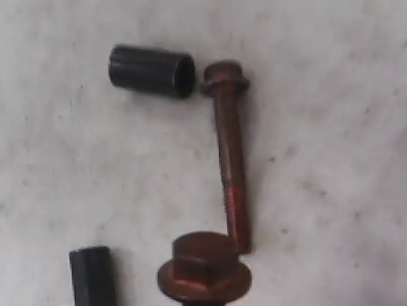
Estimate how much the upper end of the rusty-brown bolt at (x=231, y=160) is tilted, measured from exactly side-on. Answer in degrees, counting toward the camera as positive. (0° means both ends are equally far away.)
-6
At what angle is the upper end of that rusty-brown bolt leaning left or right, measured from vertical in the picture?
6° left
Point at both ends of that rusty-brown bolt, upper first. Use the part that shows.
(x=221, y=61) and (x=241, y=253)
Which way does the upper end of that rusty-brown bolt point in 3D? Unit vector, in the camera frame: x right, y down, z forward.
x=-0.10, y=-0.99, z=0.12
